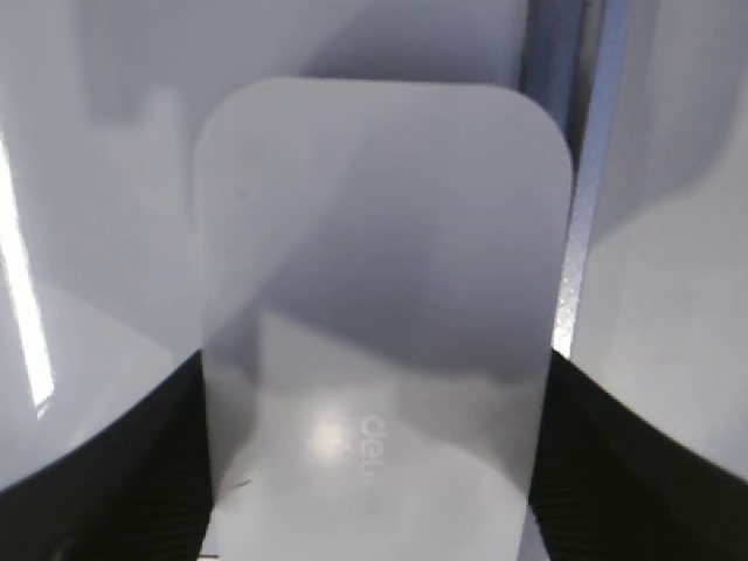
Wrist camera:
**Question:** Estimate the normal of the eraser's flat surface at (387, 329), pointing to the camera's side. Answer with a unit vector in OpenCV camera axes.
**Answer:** x=0.00, y=0.31, z=-0.95

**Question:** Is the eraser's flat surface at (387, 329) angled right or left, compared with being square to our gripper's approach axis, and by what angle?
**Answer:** Left by 2°

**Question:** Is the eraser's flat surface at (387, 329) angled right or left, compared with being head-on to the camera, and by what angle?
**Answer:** Right by 1°

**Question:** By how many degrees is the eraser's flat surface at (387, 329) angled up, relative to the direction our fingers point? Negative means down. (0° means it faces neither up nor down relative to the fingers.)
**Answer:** 8

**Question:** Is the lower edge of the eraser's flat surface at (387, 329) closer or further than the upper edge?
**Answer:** Further

